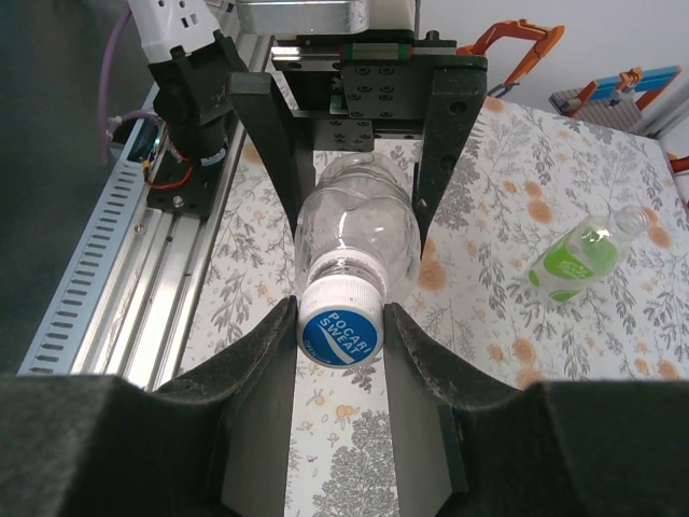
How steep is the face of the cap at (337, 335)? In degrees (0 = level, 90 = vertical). 58 degrees
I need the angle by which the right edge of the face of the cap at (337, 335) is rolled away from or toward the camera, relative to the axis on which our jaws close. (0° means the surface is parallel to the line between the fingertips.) 2 degrees away from the camera
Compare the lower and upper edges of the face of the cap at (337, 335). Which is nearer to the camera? the upper edge
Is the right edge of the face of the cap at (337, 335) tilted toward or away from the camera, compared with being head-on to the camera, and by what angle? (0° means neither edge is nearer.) 1 degree away from the camera
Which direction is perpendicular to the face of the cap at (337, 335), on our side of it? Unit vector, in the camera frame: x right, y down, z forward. [0.03, 0.48, -0.88]
